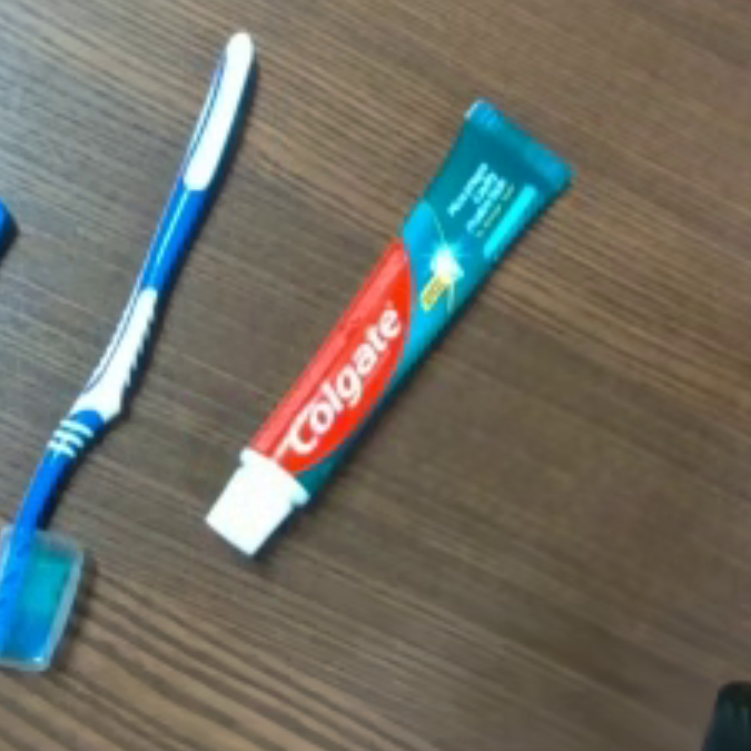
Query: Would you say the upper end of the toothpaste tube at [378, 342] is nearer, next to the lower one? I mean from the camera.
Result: no
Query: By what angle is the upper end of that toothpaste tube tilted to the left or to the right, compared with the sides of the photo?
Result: right by 37 deg
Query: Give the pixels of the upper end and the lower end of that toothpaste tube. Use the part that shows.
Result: [534, 134] and [228, 541]
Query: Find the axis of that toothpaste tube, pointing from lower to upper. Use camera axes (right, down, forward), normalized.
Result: (0.57, -0.77, 0.29)
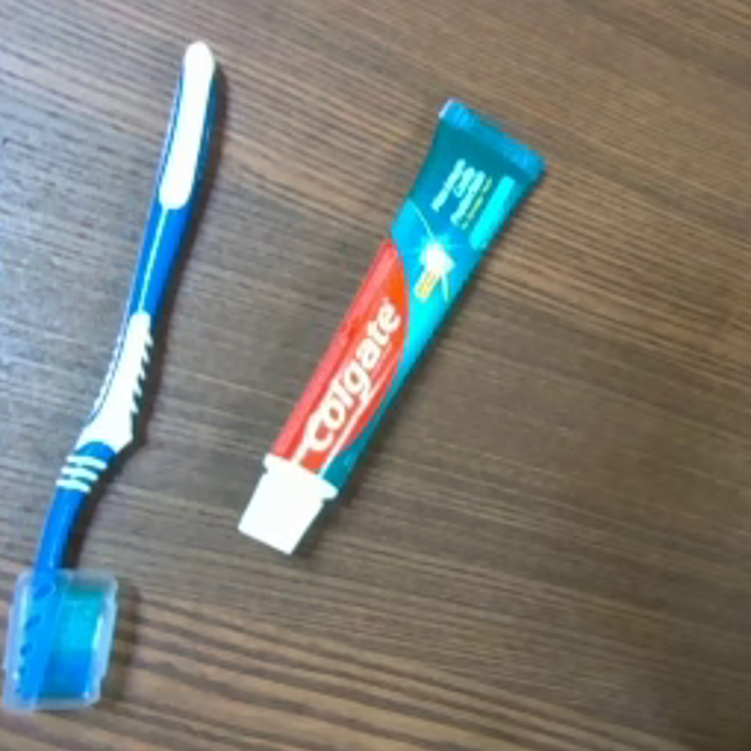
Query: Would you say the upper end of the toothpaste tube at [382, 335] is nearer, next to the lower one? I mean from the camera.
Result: no
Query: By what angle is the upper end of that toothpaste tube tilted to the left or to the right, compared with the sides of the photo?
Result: right by 30 deg
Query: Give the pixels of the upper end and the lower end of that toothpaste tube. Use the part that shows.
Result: [501, 131] and [263, 542]
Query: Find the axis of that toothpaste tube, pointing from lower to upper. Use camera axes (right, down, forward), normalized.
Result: (0.48, -0.85, 0.23)
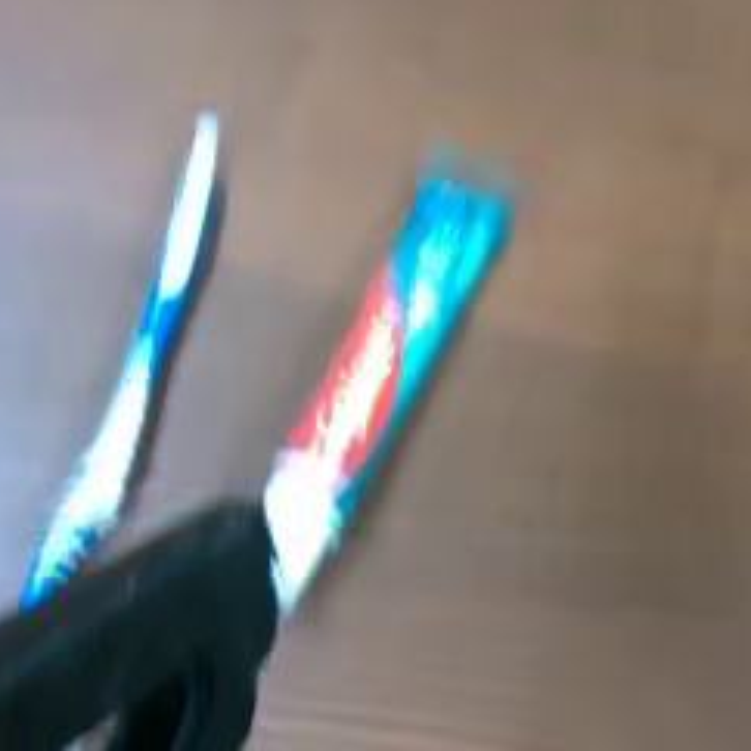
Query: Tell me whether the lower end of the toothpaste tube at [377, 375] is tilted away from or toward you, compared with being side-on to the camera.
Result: toward
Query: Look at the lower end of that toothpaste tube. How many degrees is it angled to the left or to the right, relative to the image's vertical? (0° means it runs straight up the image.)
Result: left by 28 deg
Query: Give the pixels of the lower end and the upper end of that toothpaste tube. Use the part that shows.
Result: [256, 603] and [485, 176]
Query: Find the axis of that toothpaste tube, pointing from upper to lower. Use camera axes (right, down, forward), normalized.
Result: (-0.39, 0.79, -0.47)
